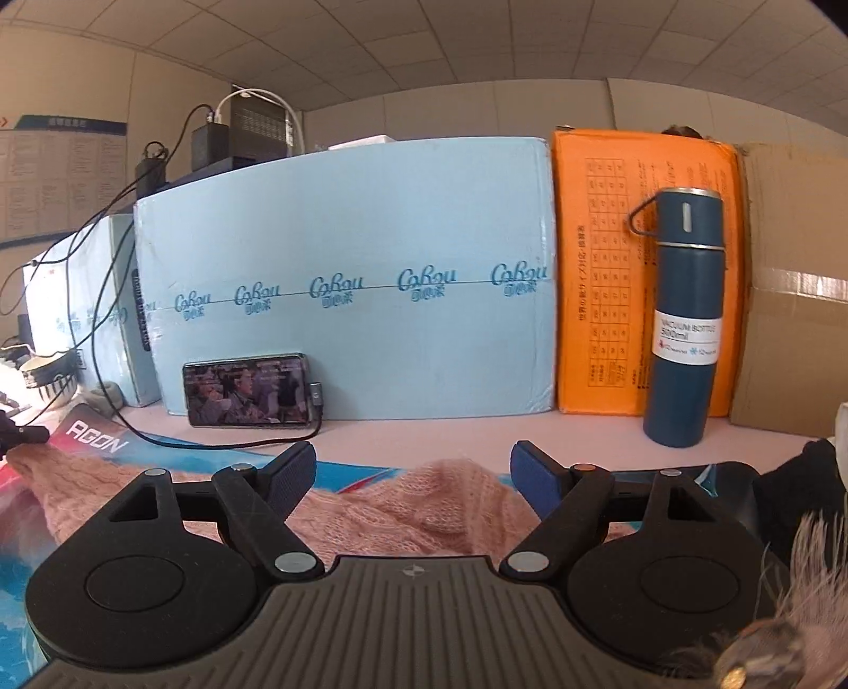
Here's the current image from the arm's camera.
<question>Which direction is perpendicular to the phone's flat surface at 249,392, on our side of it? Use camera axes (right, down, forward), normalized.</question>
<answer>x=-0.08, y=0.03, z=-1.00</answer>
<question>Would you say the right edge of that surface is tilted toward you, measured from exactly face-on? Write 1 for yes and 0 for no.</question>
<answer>1</answer>
